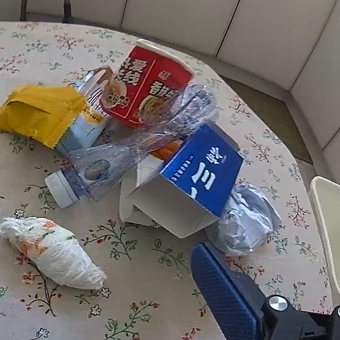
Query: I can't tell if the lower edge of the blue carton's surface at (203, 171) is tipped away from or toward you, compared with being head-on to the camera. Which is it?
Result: toward me
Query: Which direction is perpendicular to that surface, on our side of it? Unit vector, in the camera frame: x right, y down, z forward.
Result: x=0.50, y=-0.61, z=-0.62
